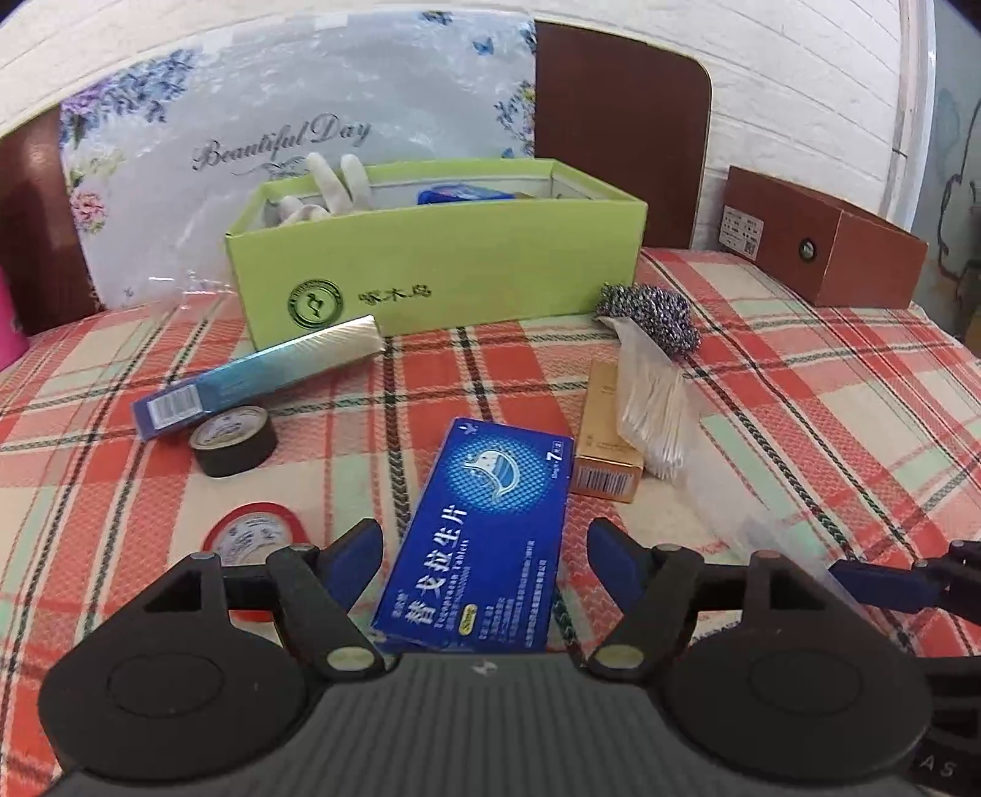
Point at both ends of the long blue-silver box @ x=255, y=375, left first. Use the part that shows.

x=135, y=427 and x=380, y=330

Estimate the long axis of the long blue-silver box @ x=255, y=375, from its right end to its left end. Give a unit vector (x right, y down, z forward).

x=-0.83, y=0.35, z=-0.43

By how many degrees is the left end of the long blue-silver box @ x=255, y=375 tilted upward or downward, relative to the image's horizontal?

Downward by 22 deg

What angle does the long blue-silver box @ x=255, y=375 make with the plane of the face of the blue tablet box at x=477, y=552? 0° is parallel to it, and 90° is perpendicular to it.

4 deg

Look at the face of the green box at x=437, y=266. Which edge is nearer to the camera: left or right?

The left edge

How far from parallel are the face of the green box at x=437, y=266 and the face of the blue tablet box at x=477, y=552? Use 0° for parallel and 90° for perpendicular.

87 deg

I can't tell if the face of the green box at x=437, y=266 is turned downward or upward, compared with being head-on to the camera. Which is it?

Downward

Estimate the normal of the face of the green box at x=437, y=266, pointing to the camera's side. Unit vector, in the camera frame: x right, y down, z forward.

x=0.30, y=0.64, z=-0.71

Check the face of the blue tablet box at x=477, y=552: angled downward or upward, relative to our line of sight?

Upward

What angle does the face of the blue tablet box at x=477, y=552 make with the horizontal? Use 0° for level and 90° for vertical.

3 deg

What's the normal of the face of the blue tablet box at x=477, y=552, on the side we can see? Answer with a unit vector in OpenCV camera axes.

x=0.07, y=-0.79, z=-0.61

